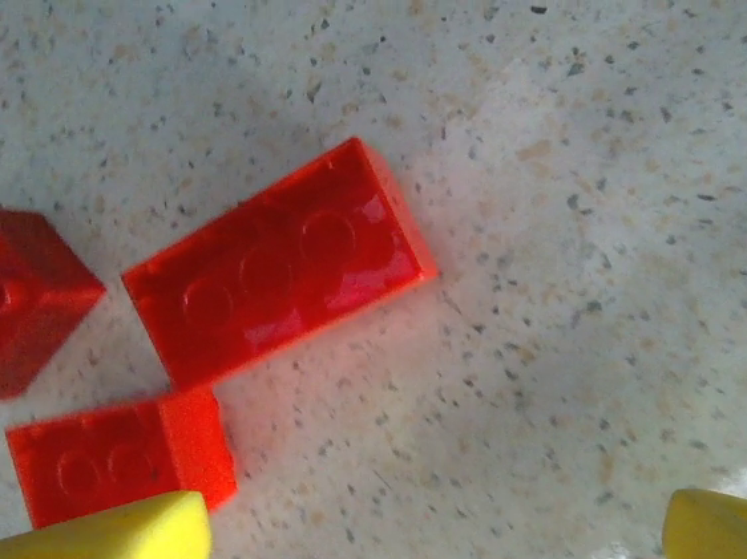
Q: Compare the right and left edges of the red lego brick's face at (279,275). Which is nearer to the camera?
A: Right.
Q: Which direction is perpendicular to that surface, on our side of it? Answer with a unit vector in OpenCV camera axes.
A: [-0.31, 0.04, -0.95]
